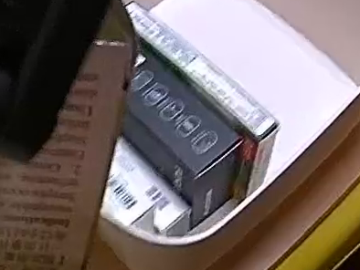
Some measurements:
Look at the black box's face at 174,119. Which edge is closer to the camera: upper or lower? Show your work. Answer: Normal (right, down, forward): [0.00, -0.51, -0.86]
Result: Lower.
